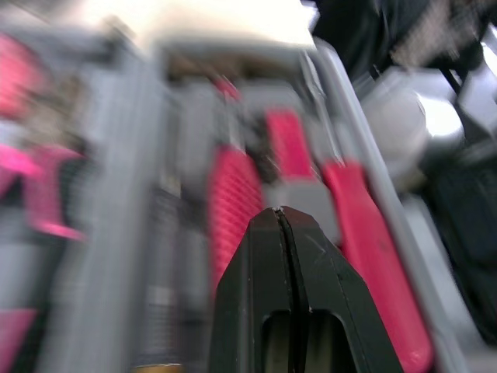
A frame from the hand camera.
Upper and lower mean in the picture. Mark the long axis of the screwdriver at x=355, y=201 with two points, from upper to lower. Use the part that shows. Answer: x=300, y=55 and x=418, y=372
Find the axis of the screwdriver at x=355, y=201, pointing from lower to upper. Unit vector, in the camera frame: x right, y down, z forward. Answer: x=-0.09, y=-0.79, z=0.61
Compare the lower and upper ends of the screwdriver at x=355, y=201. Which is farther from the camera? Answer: Upper.
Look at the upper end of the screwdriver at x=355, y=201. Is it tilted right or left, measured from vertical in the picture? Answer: Left.
